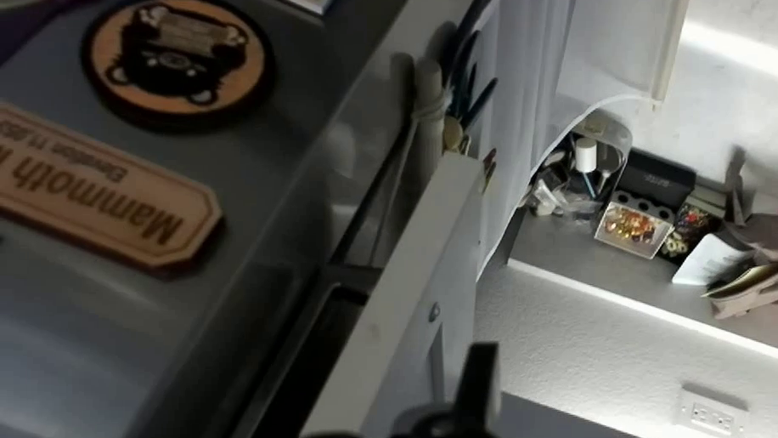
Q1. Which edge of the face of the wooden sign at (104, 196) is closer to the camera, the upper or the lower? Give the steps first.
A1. Normal (right, down, forward): (0.05, -0.51, -0.86)
Result: the lower edge

